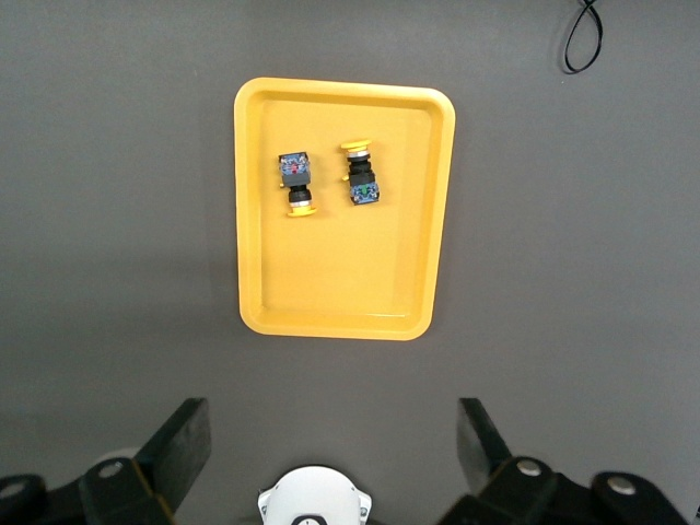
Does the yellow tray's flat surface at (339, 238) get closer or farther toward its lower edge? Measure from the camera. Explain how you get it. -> Normal (right, down, forward): x=0.01, y=0.31, z=-0.95
Result: farther
